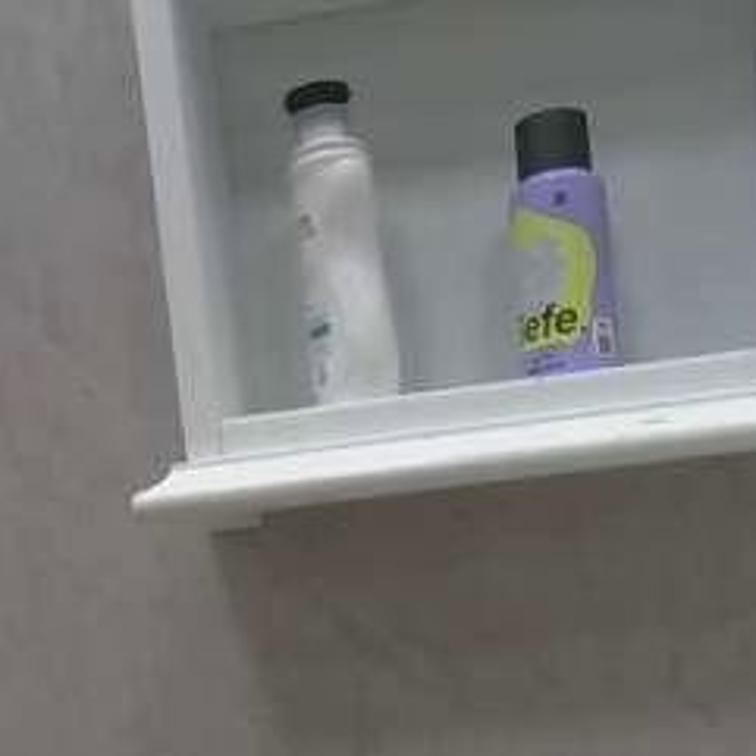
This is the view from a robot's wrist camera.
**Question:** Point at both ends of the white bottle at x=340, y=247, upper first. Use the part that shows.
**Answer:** x=316, y=82 and x=362, y=398

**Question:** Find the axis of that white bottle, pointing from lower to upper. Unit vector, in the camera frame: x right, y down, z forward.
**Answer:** x=-0.15, y=-0.97, z=0.20

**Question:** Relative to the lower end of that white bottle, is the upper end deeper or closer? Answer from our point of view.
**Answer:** deeper

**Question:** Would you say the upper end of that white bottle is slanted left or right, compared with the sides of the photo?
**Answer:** left

